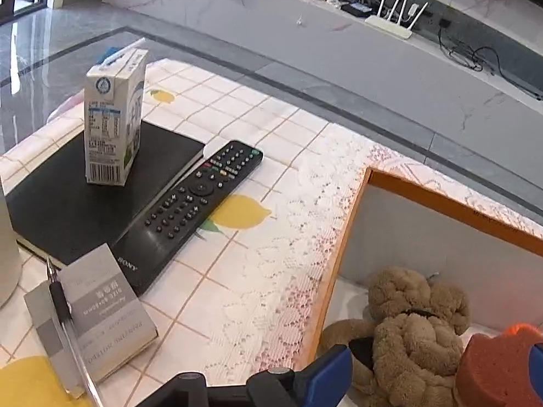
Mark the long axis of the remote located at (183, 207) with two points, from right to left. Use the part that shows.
(254, 143) and (119, 276)
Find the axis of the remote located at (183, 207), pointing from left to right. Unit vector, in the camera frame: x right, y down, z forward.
(0.43, -0.51, 0.75)
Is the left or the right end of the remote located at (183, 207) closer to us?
the left end
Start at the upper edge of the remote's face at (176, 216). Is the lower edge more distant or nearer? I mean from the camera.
nearer
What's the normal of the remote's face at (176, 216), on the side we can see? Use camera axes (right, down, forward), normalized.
(0.20, -0.75, -0.63)
